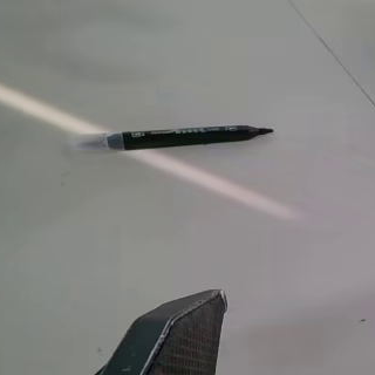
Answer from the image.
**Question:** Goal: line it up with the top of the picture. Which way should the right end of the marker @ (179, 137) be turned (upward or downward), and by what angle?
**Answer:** turn it down by 4°

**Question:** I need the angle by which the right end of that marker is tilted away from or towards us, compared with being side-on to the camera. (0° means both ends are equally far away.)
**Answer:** away by 6°

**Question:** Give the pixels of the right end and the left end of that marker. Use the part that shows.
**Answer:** (272, 131) and (76, 145)

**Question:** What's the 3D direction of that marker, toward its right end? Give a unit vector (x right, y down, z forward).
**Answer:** [0.99, -0.13, 0.10]

